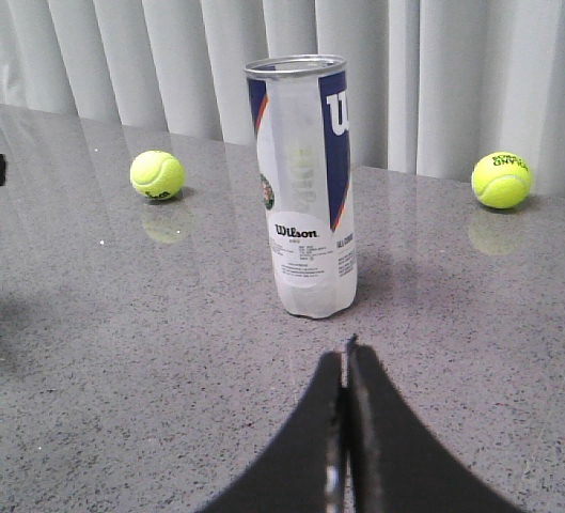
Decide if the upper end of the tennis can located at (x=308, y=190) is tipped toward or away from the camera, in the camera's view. toward the camera
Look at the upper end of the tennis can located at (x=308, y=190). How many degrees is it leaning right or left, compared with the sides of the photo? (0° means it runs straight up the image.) left by 5°
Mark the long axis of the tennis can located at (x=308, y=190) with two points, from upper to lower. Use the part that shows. (x=295, y=55) and (x=320, y=317)
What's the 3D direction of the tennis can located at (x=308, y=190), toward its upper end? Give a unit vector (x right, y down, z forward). [-0.11, -0.86, -0.49]
